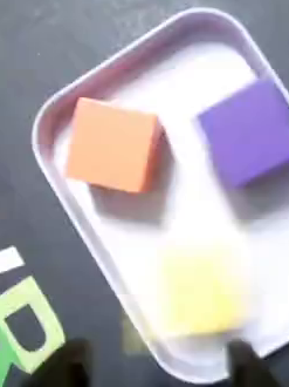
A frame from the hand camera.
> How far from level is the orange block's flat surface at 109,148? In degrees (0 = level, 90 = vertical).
1 degree.
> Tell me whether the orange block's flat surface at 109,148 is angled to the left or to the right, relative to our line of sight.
Left.
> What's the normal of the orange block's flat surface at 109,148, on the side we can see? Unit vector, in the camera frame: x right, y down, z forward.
(-0.13, 0.02, -0.99)
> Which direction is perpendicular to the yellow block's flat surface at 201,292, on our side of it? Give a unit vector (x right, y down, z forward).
(-0.16, 0.03, -0.99)
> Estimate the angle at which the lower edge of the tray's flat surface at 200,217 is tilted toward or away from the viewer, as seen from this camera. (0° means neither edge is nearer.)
5 degrees away.
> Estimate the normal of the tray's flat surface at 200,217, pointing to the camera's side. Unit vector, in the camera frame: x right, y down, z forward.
(-0.15, 0.02, -0.99)
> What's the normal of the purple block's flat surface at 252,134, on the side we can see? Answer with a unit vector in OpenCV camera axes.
(-0.21, 0.00, -0.98)
